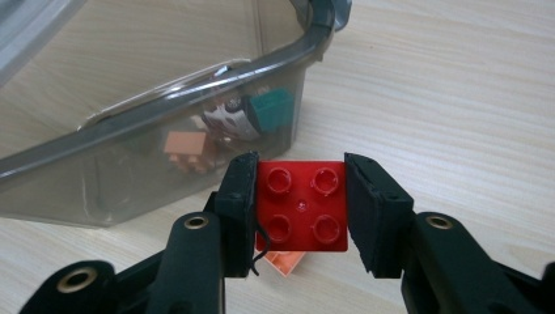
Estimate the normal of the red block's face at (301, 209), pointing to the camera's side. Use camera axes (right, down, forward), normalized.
(-0.03, -0.17, -0.99)

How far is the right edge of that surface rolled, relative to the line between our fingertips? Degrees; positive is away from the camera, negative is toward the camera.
-2

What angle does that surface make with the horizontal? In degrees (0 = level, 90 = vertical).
16°

